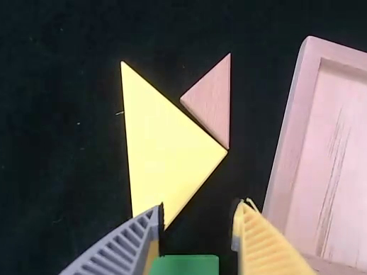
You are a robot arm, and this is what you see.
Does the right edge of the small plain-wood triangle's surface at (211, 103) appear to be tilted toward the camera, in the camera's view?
nope

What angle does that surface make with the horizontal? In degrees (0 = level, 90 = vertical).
1 deg

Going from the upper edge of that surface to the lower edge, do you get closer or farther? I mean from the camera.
closer

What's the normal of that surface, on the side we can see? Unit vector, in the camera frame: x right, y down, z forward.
[0.10, -0.20, -0.97]

